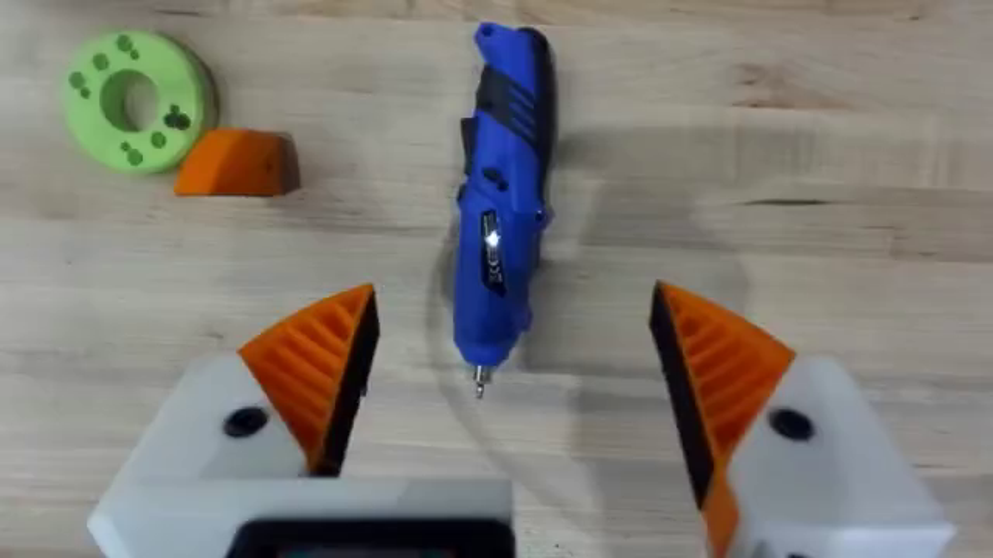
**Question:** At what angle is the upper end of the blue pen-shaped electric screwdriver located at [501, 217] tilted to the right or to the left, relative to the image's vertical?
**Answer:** right by 8°

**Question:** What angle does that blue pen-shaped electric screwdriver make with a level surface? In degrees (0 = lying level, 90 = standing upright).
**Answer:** 4°

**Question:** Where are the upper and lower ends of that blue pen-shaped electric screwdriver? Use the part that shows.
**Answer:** [526, 27] and [478, 396]

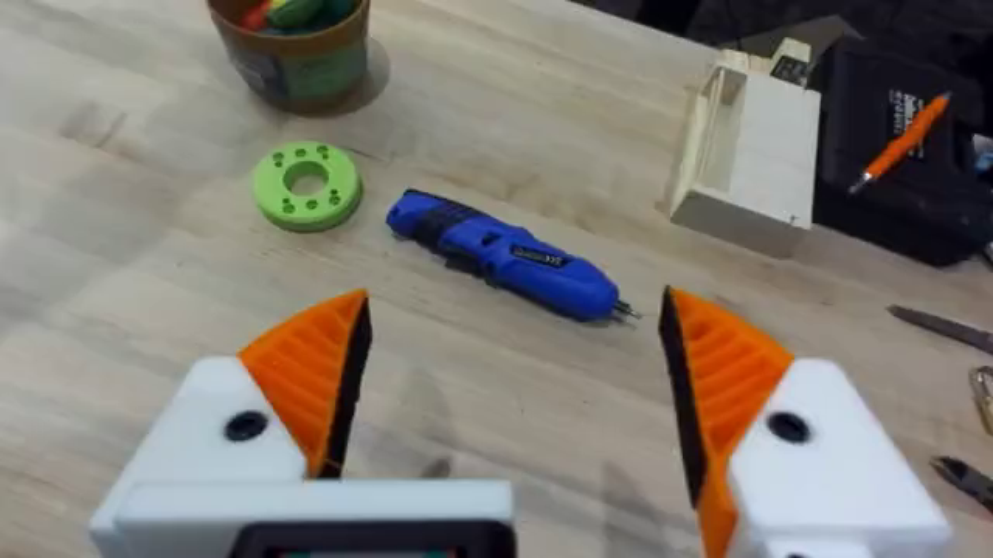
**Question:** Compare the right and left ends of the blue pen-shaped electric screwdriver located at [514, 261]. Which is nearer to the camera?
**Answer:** right

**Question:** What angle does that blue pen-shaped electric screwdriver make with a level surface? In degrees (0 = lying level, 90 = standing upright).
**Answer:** 2°

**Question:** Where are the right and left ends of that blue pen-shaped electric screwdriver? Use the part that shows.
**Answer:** [637, 319] and [392, 204]

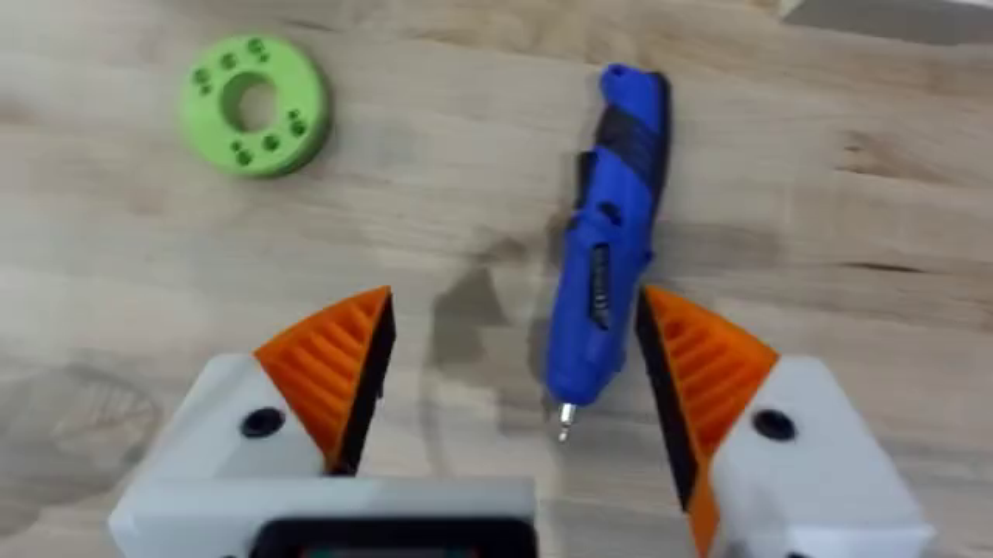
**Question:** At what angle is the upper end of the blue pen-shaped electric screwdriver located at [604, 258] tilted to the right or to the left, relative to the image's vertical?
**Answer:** right by 13°

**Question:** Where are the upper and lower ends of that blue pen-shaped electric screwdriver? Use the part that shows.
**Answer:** [648, 69] and [562, 441]

